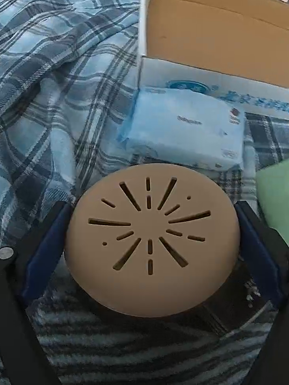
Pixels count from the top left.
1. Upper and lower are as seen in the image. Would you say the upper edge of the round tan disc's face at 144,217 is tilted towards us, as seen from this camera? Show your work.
Normal (right, down, forward): (-0.09, -0.60, -0.80)
Result: No.
